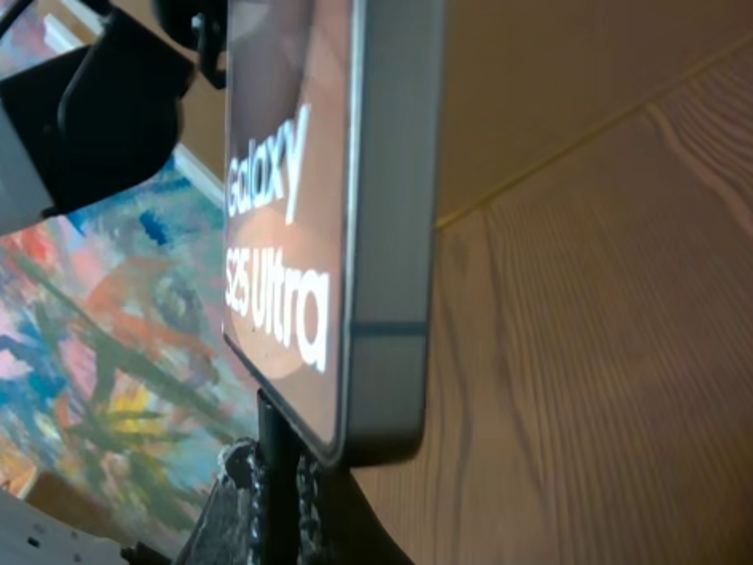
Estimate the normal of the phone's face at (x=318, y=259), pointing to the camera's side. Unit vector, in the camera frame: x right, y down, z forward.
x=-0.91, y=-0.02, z=-0.42

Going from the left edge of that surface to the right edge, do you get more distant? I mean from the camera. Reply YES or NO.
NO

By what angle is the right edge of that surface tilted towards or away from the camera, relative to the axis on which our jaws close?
towards by 77°

